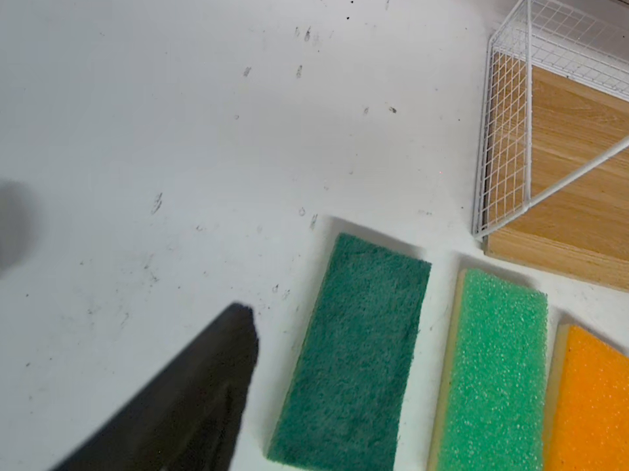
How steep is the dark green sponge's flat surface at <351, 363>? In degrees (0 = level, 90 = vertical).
2°
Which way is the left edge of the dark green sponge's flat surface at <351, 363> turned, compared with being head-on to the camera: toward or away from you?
toward
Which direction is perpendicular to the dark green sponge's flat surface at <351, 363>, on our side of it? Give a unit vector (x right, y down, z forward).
(0.16, -0.23, -0.96)
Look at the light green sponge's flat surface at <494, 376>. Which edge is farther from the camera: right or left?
right
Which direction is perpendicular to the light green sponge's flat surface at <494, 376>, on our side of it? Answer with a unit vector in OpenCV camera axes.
(0.15, -0.21, -0.96)
